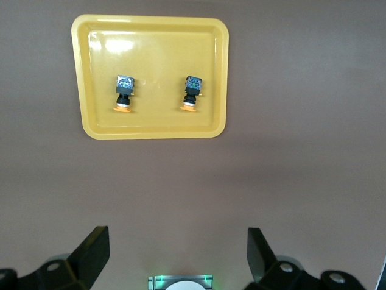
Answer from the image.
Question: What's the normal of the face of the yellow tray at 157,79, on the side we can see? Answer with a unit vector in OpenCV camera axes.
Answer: (0.08, 0.26, -0.96)

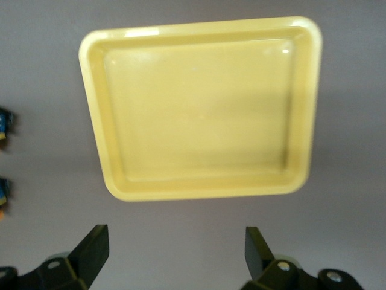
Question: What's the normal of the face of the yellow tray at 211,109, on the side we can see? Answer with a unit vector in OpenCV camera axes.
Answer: (-0.02, 0.33, -0.94)

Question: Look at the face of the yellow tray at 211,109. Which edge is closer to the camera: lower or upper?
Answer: The upper edge.

